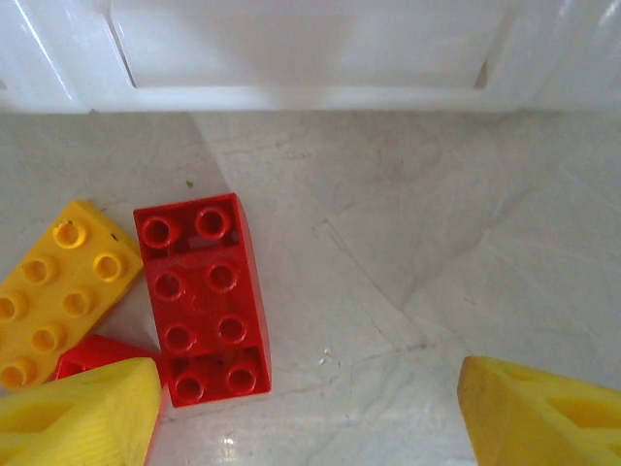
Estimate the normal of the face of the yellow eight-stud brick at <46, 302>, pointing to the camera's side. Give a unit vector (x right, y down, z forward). [0.04, 0.08, -1.00]
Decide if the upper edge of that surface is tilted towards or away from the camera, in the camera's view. towards
